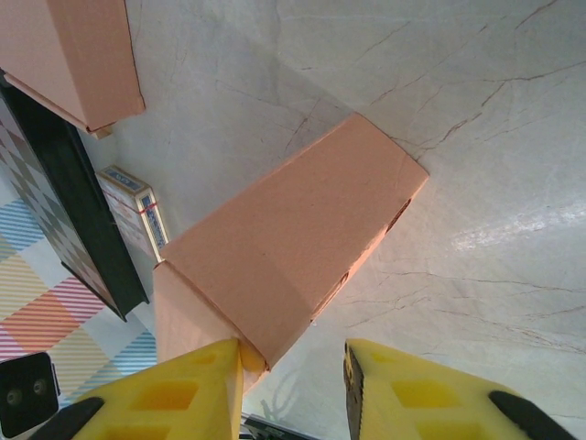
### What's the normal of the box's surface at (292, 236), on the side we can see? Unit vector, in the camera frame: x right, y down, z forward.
[0.29, -0.52, -0.81]

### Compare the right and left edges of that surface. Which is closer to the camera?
left

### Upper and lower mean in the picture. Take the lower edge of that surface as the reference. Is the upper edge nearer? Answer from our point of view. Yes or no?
no

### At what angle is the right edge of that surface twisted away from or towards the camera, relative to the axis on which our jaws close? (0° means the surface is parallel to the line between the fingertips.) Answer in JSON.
{"direction": "away", "degrees": 17}

